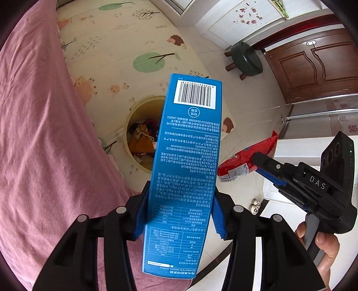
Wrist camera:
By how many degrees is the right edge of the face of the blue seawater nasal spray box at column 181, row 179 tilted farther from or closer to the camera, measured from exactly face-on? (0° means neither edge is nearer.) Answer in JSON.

{"direction": "farther", "degrees": 3}

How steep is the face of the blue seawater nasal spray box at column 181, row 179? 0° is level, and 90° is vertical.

27 deg

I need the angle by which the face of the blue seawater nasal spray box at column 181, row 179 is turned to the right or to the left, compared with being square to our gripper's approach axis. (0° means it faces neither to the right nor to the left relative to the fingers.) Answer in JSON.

{"direction": "right", "degrees": 1}

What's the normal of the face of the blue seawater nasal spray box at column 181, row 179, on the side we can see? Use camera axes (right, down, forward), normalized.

[0.03, -0.19, -0.98]

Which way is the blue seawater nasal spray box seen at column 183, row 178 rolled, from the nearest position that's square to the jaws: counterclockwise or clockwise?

CW

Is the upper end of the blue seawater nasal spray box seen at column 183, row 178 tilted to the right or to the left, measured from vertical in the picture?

right

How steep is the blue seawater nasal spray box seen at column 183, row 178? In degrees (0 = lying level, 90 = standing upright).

4 deg

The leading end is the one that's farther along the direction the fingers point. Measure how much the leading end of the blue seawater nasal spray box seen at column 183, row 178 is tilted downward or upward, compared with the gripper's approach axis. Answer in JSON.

{"direction": "up", "degrees": 65}

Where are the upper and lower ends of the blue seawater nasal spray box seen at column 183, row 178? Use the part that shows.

column 197, row 76 and column 167, row 278

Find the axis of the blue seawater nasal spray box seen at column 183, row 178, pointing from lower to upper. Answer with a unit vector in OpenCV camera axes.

[0.15, -0.97, 0.19]

